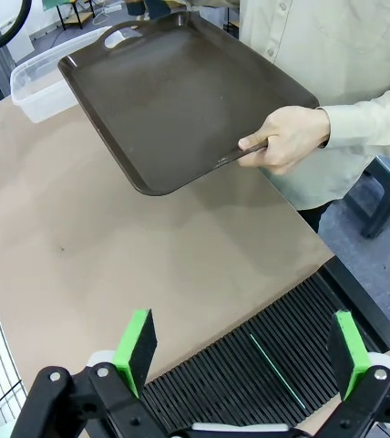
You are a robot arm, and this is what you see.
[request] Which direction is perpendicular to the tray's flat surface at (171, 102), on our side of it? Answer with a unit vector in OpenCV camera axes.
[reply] x=-0.03, y=-0.48, z=-0.88
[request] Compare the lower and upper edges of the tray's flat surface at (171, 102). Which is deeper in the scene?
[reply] upper
